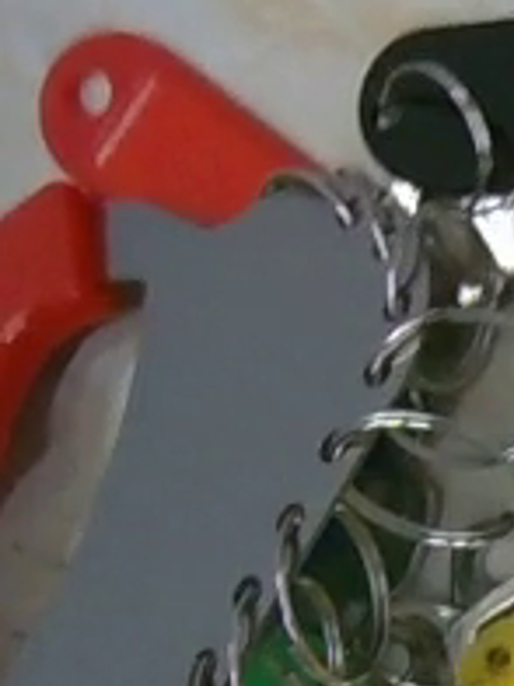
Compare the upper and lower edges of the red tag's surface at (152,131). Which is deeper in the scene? Upper.
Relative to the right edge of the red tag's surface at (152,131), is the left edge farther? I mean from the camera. Yes.
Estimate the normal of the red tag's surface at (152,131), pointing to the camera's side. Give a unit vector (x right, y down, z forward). [-0.59, -0.26, -0.77]
